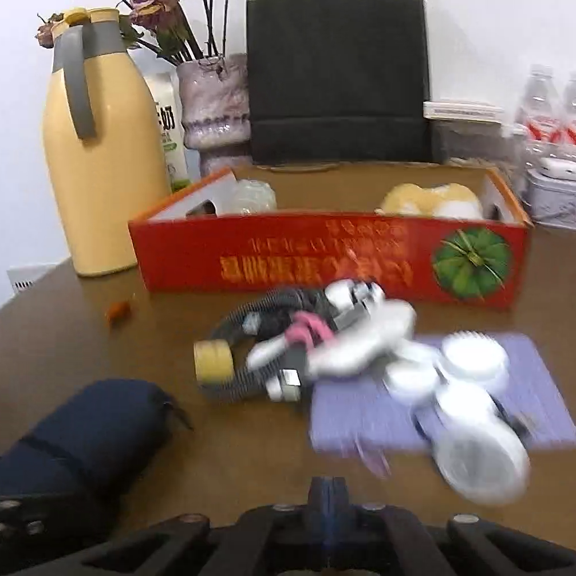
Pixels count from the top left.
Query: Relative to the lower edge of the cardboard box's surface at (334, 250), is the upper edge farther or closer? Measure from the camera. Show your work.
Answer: Normal (right, down, forward): x=-0.29, y=0.49, z=-0.82
Result: Closer
